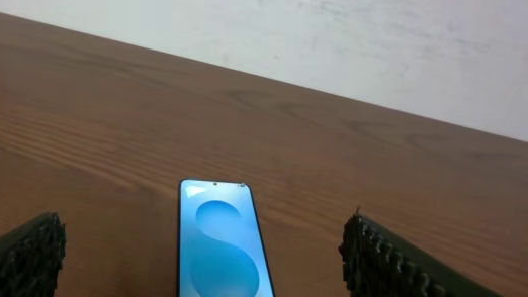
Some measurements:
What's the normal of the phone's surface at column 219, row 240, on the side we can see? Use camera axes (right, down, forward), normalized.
x=0.27, y=-0.77, z=-0.58
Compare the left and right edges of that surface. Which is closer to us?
left
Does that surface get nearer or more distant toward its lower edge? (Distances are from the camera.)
nearer
